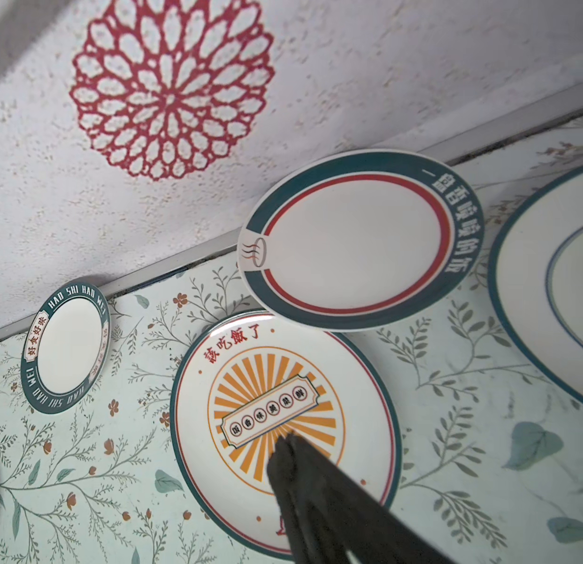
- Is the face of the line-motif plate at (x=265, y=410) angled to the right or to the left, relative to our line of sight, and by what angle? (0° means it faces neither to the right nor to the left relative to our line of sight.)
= to the left by 15 deg
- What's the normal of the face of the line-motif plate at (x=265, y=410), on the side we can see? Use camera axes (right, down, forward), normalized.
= (-0.21, -0.40, -0.90)
